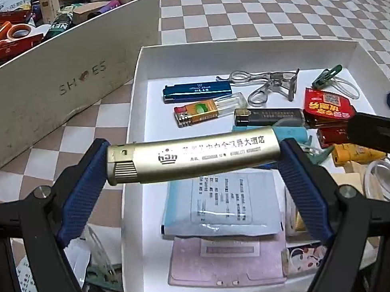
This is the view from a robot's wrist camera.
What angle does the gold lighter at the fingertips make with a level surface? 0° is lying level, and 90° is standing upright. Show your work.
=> Ends: right x=279, y=142; left x=105, y=167
Axis, left to right (right, down, forward): x=0.99, y=-0.14, z=0.09
Up: x=0.01, y=-0.49, z=-0.87
Result: 0°
